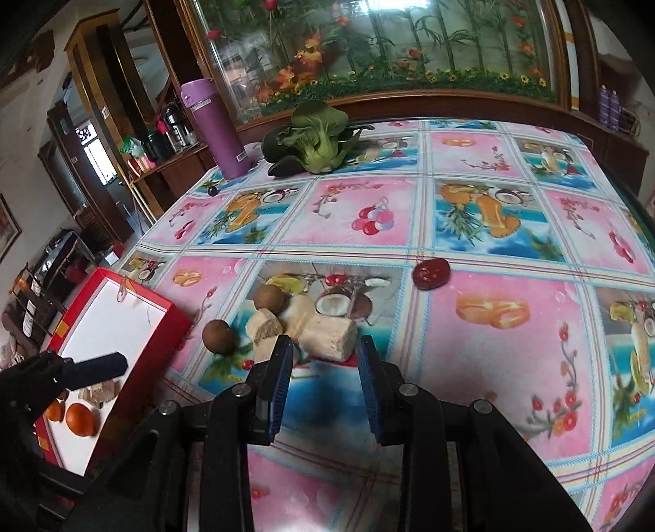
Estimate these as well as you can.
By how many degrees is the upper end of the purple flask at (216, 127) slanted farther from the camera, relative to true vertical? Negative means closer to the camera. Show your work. Ends: upper (194, 78); lower (239, 177)
Axis, lower to upper (right, down, forward): (-0.26, -0.69, -0.67)
Up: (-0.25, -0.69, -0.68)
Result: 1
